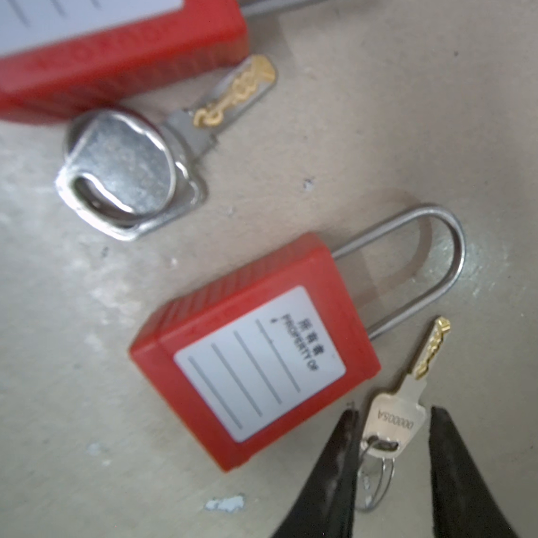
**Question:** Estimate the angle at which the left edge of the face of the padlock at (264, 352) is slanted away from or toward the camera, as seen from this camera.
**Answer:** Toward by 3 degrees.

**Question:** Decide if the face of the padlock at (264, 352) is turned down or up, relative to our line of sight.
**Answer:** Down.

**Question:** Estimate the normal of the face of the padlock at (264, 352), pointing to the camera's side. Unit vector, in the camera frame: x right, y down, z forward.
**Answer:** (0.04, 0.27, -0.96)

